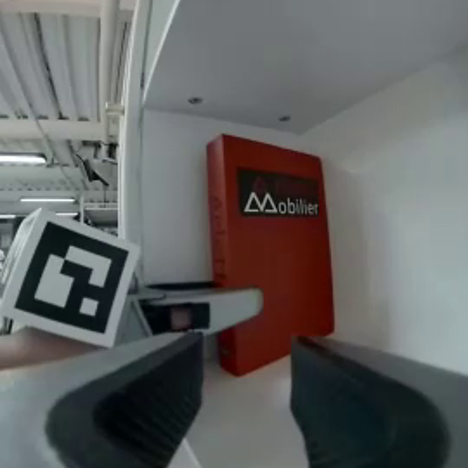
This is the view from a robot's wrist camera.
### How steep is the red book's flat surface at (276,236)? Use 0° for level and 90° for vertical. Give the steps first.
Normal (right, down, forward): x=0.43, y=-0.06, z=-0.90
Up: x=0.06, y=1.00, z=-0.04
Result: 90 deg.

